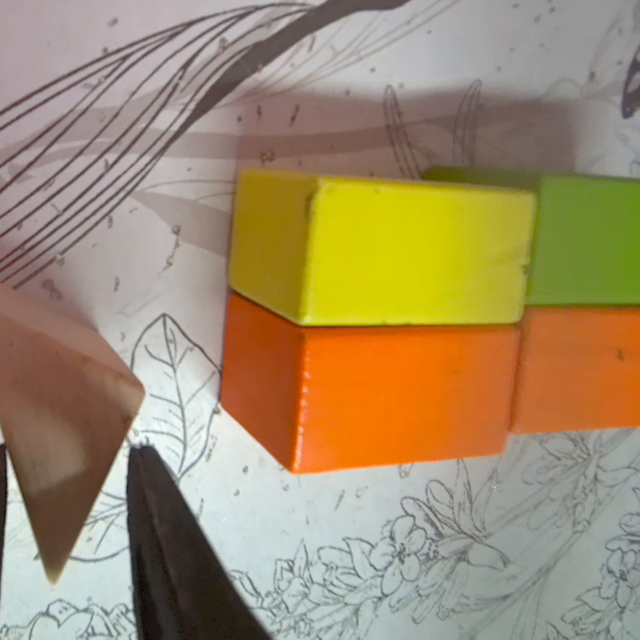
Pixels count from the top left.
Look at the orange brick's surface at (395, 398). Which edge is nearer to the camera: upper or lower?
Upper.
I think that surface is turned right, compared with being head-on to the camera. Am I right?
Yes.
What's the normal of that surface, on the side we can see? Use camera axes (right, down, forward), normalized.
(0.62, 0.28, -0.73)
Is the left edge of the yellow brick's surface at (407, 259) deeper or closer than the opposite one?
Closer.
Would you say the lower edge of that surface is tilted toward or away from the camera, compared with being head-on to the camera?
Away.
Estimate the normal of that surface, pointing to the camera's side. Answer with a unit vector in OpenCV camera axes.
(0.61, 0.29, -0.73)
